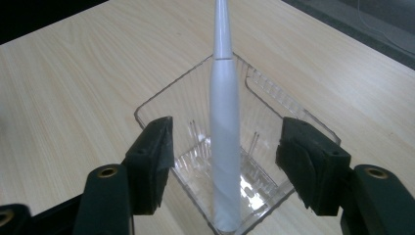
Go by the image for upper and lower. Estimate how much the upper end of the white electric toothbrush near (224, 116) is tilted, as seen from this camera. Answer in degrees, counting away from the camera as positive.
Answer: -7
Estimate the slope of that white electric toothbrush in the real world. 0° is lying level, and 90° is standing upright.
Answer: 38 deg
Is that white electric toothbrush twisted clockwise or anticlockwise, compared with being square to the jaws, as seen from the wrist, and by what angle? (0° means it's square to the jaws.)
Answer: Anticlockwise by 2 deg
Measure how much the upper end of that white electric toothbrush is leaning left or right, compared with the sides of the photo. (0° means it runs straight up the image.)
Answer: Left by 2 deg
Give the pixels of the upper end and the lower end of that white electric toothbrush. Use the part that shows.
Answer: (221, 0) and (227, 231)
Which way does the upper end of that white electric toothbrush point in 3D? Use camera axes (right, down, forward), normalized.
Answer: (-0.04, -0.99, -0.10)
